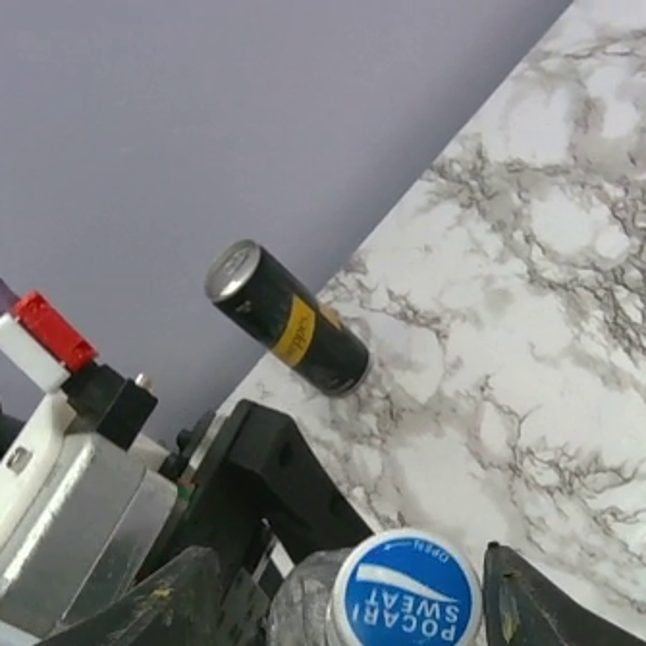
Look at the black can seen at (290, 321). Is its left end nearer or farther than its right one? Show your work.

Ends: left (221, 254); right (356, 385)
Axis, right to left (right, down, forward): (-0.58, -0.58, -0.56)
Result: nearer

